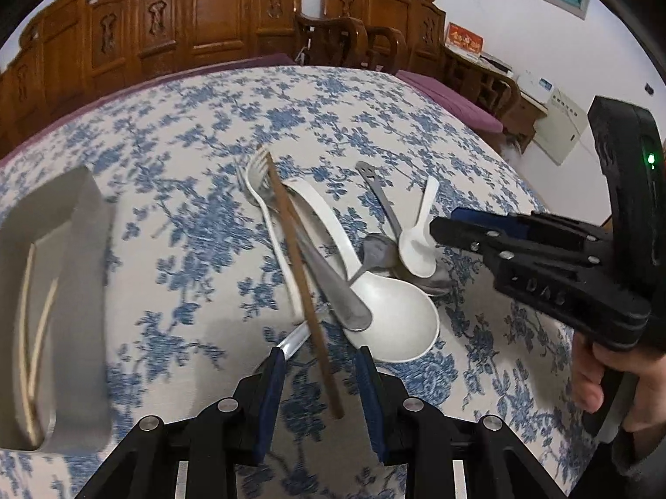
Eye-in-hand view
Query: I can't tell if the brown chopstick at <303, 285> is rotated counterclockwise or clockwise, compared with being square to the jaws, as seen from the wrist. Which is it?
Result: Counterclockwise.
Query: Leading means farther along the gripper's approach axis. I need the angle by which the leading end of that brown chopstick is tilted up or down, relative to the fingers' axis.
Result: 52° up.
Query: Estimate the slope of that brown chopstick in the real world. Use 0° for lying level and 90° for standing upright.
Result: 4°.
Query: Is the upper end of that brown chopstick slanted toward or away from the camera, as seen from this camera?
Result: Away.
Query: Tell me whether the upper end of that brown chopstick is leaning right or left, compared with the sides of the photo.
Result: Left.
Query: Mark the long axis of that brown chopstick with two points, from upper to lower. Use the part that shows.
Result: <271, 152> and <339, 418>
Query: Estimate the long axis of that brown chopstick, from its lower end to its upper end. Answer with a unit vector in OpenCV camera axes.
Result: x=-0.27, y=-0.83, z=0.49
